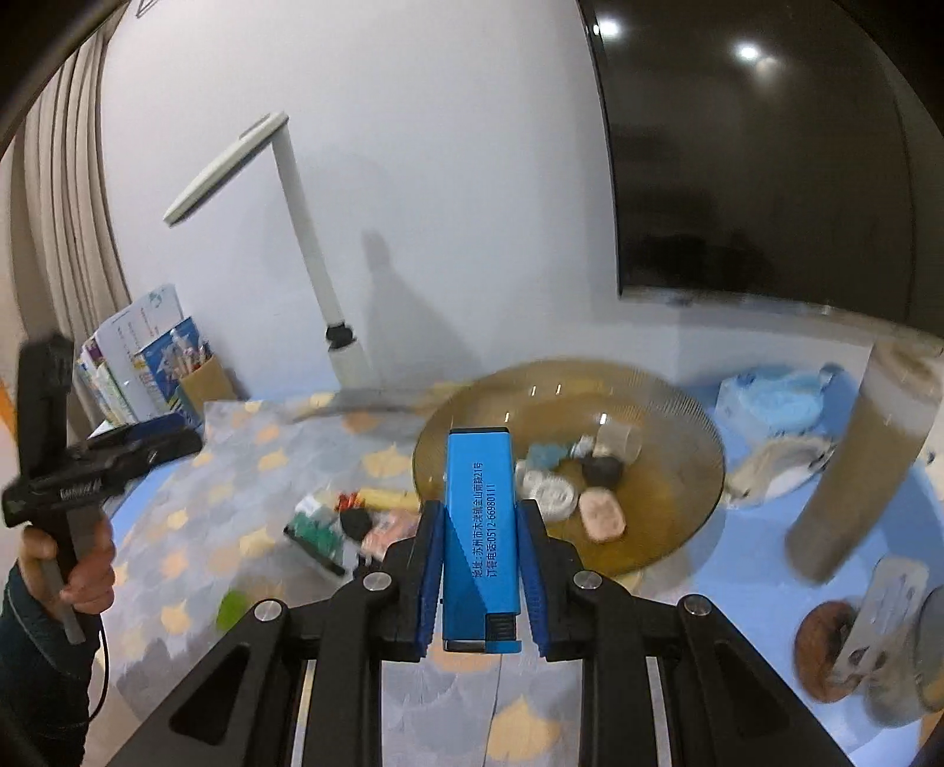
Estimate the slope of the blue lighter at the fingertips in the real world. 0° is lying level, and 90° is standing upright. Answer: 18°
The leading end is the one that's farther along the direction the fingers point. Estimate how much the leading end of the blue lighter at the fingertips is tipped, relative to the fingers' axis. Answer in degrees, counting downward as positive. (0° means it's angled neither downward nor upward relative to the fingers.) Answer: -39
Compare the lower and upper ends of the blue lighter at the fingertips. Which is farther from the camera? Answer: Upper
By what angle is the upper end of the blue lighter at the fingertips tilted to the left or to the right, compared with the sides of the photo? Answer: 1° right
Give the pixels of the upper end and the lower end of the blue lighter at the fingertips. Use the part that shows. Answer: 483,427 and 478,652
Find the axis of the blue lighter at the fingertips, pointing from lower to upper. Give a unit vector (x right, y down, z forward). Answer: x=0.03, y=-0.75, z=0.66
